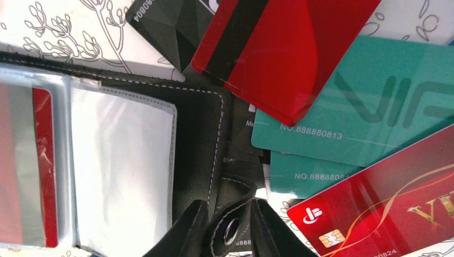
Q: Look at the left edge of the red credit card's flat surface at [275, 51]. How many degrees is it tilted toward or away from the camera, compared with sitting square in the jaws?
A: Away by 6°.
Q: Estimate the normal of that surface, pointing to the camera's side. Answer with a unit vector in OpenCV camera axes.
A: x=-0.13, y=0.23, z=-0.97
